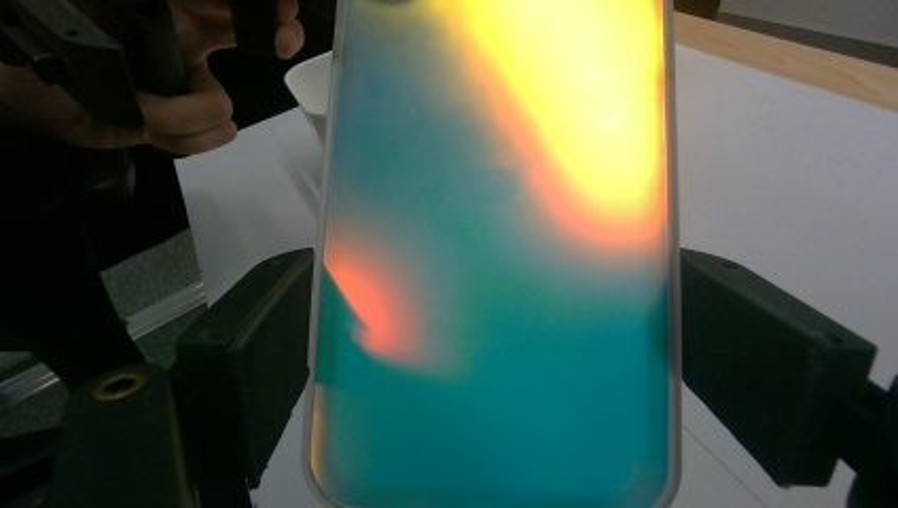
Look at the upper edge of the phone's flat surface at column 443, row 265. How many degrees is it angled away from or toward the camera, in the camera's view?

2° away

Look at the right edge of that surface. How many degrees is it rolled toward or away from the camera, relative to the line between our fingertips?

3° toward

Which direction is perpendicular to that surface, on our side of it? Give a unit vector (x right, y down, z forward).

x=-0.05, y=-0.06, z=-1.00

